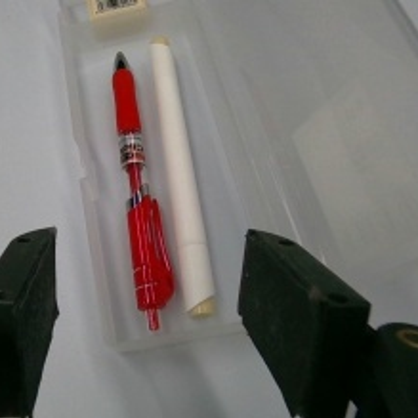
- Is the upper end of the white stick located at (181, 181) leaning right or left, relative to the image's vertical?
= left
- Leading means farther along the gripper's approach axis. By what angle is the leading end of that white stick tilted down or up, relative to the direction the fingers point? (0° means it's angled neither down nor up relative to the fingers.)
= 49° up
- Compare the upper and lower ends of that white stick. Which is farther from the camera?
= the upper end
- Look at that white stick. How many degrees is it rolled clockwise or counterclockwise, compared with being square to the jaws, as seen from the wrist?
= 5° counterclockwise
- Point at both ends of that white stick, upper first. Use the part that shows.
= (159, 39) and (202, 317)
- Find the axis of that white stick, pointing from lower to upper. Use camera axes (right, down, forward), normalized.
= (-0.16, -0.90, 0.41)
